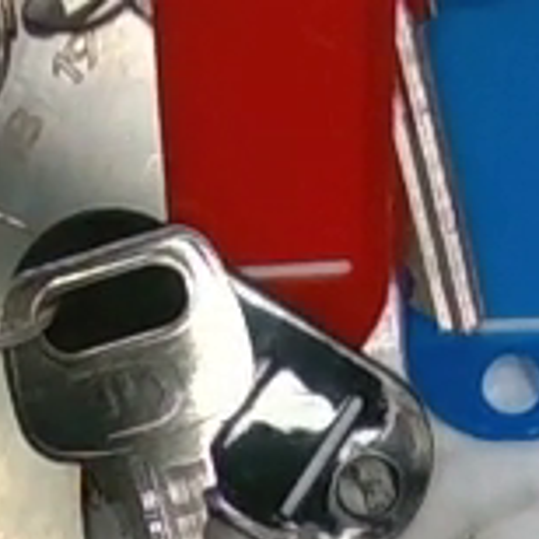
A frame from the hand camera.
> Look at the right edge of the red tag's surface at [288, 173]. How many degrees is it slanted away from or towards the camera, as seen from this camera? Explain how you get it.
Normal (right, down, forward): (-0.04, 0.36, -0.93)
Result: Towards the camera by 2°
